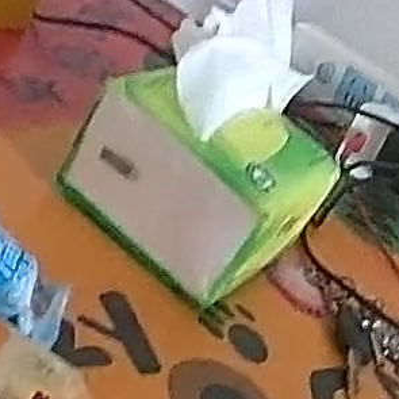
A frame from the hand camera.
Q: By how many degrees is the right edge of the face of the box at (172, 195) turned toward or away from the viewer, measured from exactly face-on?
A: Toward by 24 degrees.
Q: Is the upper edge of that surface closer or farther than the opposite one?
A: Closer.
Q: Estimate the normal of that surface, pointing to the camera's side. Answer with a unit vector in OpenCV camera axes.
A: [-0.38, 0.18, -0.91]
